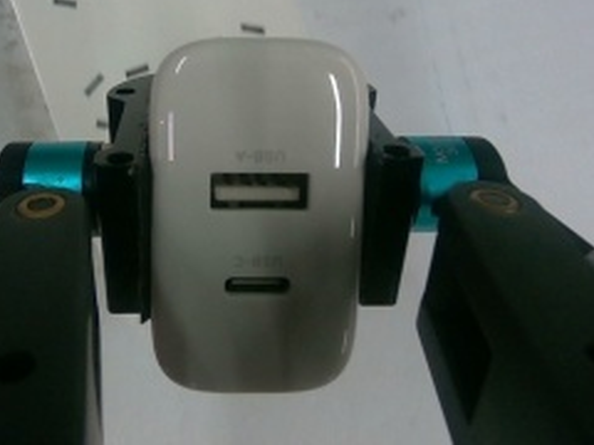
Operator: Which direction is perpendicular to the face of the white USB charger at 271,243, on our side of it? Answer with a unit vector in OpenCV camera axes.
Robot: x=0.14, y=0.27, z=-0.95
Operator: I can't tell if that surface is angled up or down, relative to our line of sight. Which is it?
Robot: Down.
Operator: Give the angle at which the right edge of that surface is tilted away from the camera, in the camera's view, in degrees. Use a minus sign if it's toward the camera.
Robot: 5
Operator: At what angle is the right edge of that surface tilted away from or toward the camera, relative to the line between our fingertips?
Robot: Toward by 3°.
